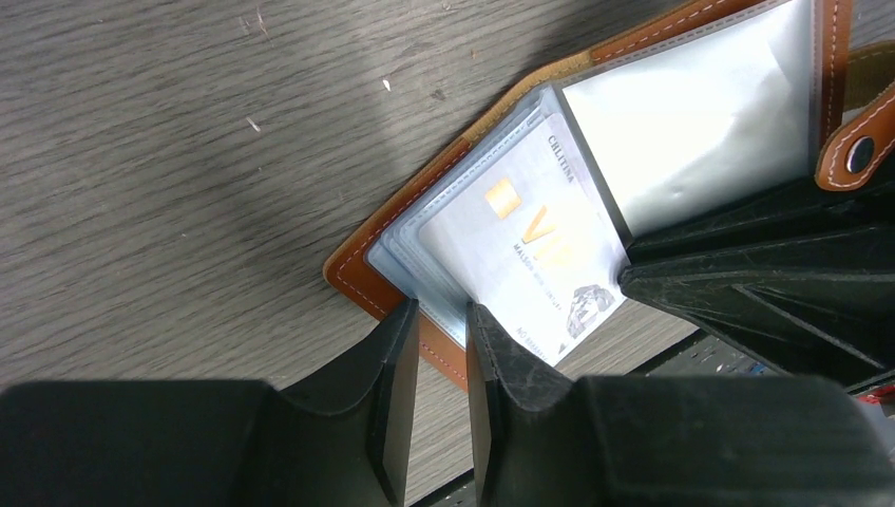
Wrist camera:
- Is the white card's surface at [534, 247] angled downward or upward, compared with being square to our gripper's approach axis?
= Upward.
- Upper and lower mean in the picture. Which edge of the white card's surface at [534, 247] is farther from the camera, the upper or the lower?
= The lower edge.
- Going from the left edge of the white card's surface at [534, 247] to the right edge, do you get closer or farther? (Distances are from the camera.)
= Farther.
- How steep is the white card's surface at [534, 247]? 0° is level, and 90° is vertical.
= 4°.
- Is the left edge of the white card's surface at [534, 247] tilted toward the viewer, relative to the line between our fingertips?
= Yes.
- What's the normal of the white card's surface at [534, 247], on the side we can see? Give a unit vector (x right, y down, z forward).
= [0.36, 0.41, -0.84]
